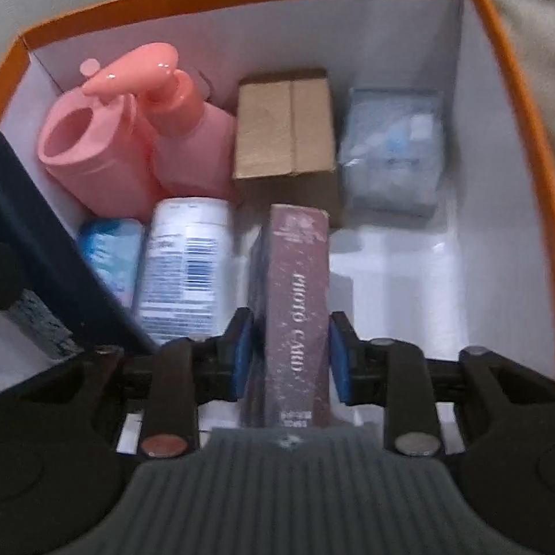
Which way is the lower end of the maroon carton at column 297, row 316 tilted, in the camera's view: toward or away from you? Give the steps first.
Ends: lower column 291, row 427; upper column 302, row 205
Axis, upper to lower (right, down, forward): (-0.06, 0.94, -0.32)
Result: Toward
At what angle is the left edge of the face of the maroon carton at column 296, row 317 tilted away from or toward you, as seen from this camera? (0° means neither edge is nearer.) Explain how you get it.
Normal (right, down, forward): (0.08, -0.32, -0.95)
Result: Toward by 7 degrees
